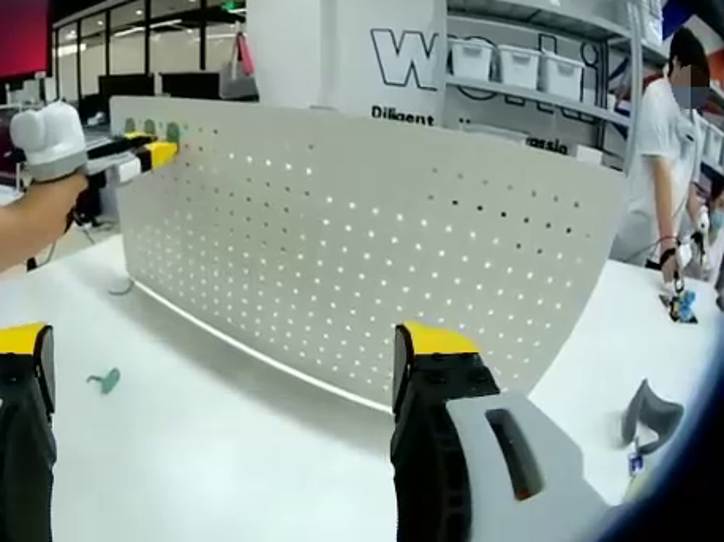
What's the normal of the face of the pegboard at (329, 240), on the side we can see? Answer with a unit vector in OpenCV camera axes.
(-0.29, 0.46, -0.84)

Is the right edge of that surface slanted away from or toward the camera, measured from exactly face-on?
toward

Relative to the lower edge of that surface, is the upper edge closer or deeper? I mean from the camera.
closer

